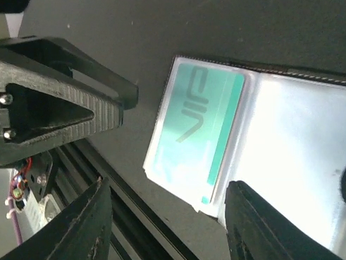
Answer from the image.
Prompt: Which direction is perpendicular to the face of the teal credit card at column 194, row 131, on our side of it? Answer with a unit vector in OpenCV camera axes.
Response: x=-0.68, y=-0.06, z=-0.73

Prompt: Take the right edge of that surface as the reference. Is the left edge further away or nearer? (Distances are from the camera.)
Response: Further away

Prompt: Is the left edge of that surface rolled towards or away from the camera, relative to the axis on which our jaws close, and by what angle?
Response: Away by 44°

